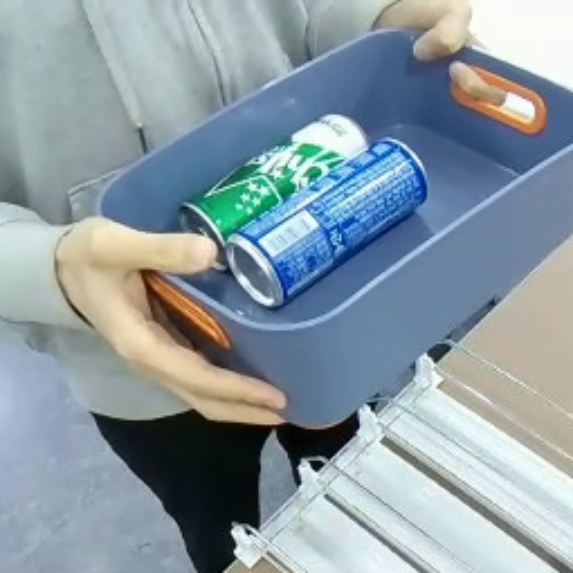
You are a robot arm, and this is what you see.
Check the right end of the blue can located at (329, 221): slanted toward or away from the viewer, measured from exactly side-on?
Away.
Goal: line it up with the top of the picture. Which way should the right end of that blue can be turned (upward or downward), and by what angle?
Turn it down by 36°.
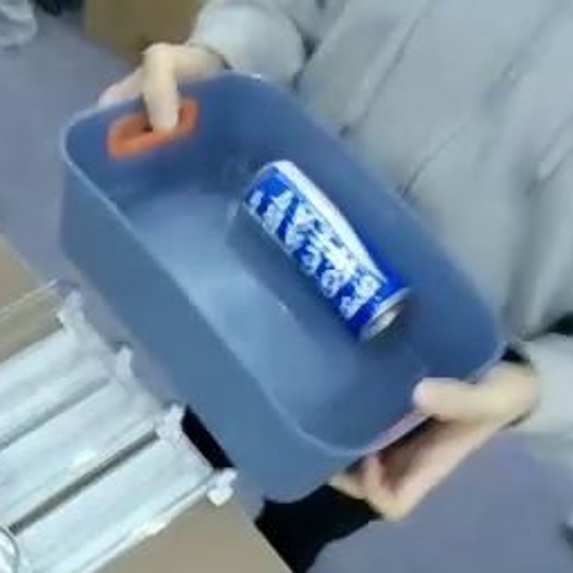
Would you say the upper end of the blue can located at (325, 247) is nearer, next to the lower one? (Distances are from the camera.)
No.
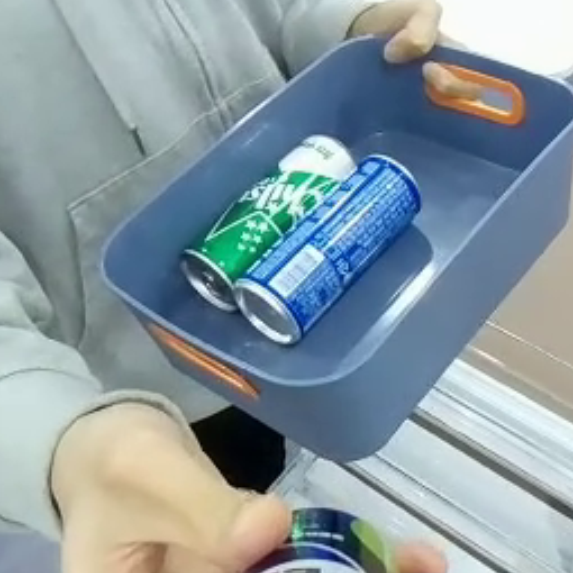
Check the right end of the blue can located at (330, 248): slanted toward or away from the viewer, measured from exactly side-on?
Away.
